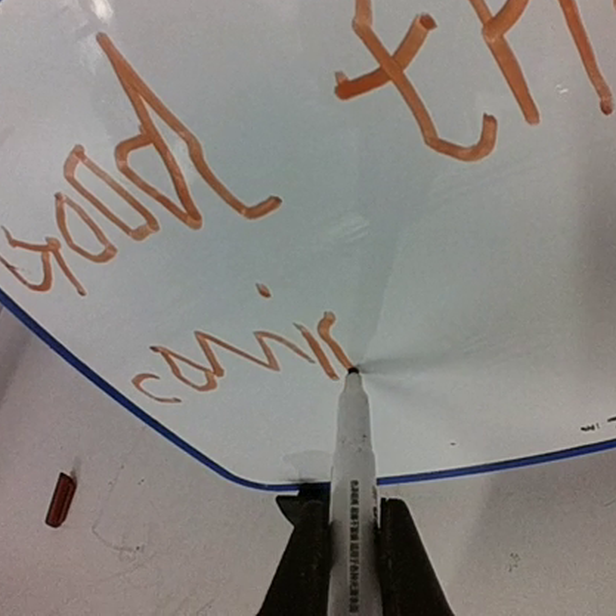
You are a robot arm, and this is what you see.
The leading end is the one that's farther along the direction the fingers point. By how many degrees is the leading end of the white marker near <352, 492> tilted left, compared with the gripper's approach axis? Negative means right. -1
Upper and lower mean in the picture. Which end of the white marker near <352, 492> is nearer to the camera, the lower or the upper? Lower.
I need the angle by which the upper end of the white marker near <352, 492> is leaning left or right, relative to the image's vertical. 1° right.
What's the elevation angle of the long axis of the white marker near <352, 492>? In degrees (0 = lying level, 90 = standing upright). 36°.
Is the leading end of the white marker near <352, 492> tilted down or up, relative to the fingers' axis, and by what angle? 10° down.
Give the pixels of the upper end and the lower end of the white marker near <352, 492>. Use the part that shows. <355, 370> and <350, 615>
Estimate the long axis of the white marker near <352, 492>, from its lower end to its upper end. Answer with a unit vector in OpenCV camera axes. (0.10, -0.36, 0.93)
